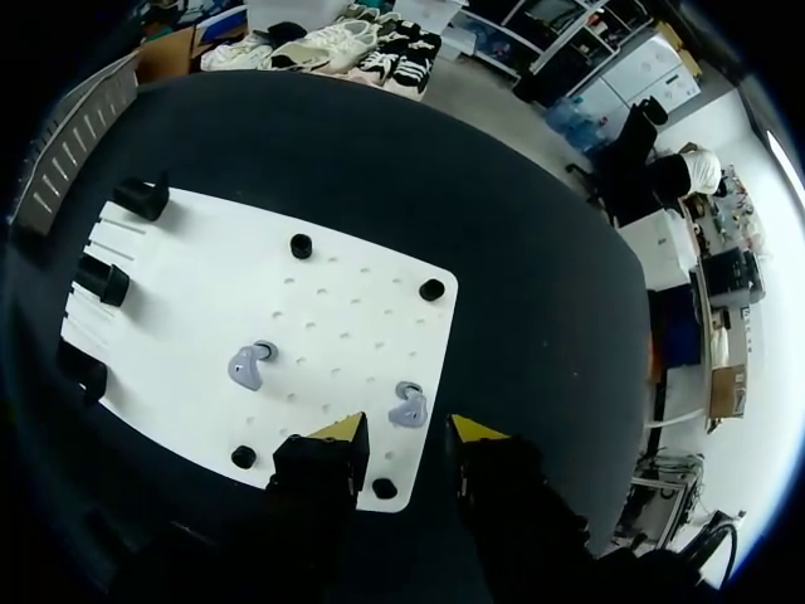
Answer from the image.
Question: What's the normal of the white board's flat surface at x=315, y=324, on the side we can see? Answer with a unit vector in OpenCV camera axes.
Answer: x=0.30, y=-0.22, z=-0.93

